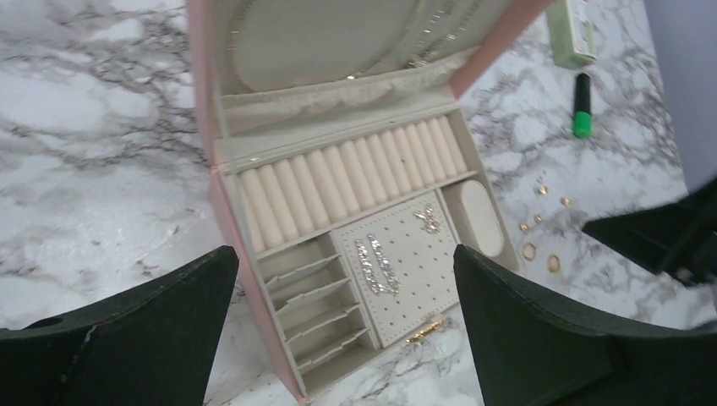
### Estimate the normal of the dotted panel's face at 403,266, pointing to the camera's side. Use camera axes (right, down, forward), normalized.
(0.42, -0.23, -0.88)

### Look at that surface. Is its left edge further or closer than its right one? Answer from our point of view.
closer

